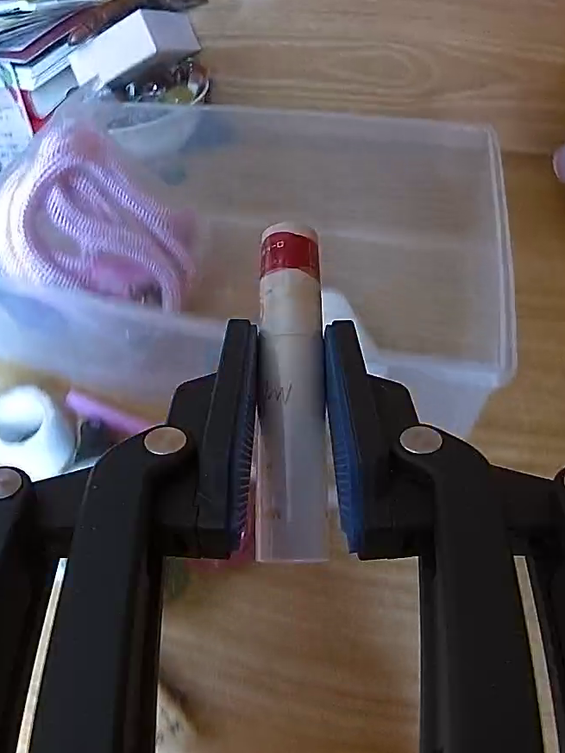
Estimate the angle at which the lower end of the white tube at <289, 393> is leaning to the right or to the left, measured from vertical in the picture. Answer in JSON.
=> {"direction": "right", "degrees": 1}
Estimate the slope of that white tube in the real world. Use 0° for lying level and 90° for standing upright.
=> 22°
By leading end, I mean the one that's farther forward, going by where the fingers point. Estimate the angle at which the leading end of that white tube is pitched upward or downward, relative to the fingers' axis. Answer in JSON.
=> {"direction": "up", "degrees": 44}
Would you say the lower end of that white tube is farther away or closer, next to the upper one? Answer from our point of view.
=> closer
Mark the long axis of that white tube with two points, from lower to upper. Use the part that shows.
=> <292, 561> and <286, 223>
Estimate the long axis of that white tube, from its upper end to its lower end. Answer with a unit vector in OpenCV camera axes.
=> [0.01, 0.97, -0.23]
